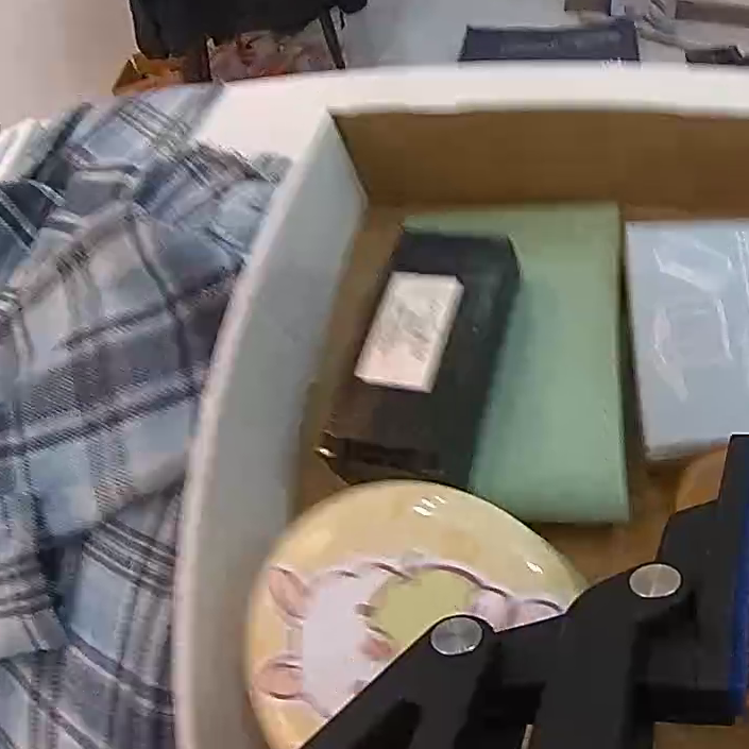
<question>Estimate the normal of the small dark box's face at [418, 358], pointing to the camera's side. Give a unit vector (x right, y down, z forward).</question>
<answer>x=-0.33, y=-0.51, z=-0.80</answer>
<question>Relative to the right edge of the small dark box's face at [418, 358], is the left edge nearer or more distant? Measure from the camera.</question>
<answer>more distant</answer>
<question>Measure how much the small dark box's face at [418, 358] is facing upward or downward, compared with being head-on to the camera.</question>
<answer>33° up</answer>
